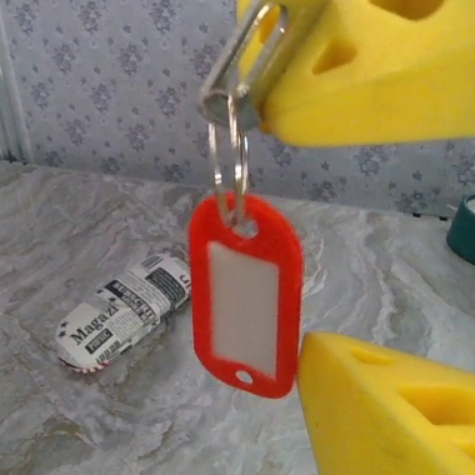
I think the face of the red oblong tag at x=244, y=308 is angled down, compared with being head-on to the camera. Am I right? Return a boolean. True
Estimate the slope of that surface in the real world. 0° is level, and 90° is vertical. 86°
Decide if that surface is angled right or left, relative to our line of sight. Left
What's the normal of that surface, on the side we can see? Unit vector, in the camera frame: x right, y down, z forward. (-0.33, 0.52, -0.79)
